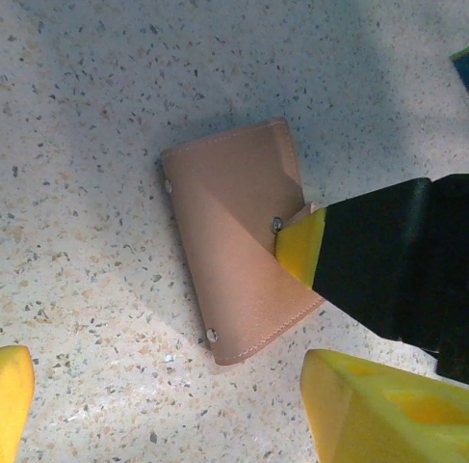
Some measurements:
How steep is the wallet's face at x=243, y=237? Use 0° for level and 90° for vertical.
2°
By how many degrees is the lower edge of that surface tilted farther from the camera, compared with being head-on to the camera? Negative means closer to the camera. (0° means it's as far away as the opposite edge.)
-1
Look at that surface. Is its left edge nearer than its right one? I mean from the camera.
yes
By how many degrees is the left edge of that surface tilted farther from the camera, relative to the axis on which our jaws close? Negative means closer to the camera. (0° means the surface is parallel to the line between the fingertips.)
-27
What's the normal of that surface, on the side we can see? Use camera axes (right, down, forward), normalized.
x=0.60, y=-0.02, z=-0.80
